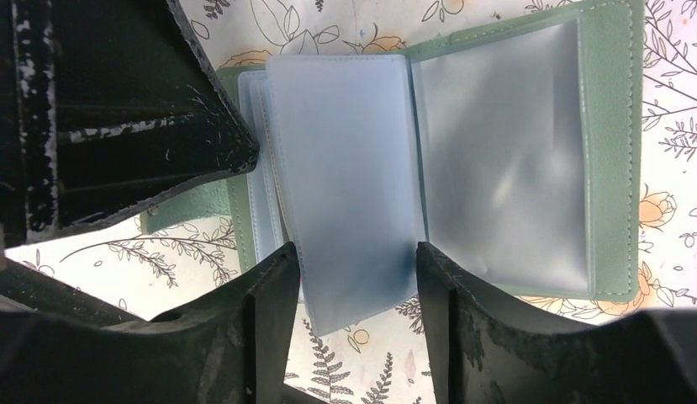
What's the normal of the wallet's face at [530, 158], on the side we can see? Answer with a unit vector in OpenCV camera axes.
(-0.51, 0.10, -0.85)
